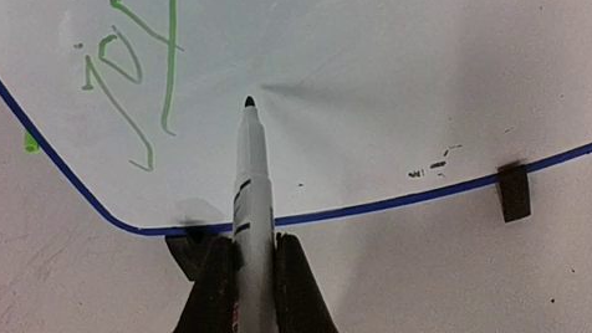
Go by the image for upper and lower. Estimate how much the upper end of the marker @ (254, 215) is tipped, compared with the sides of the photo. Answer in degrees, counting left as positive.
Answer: 1
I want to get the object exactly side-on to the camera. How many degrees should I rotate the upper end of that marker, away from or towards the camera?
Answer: turn it towards the camera by 45°
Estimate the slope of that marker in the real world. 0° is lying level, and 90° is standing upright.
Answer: 21°
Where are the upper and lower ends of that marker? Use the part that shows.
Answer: (252, 97) and (256, 332)
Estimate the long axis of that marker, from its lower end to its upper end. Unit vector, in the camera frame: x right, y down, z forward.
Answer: x=-0.09, y=-0.67, z=0.73
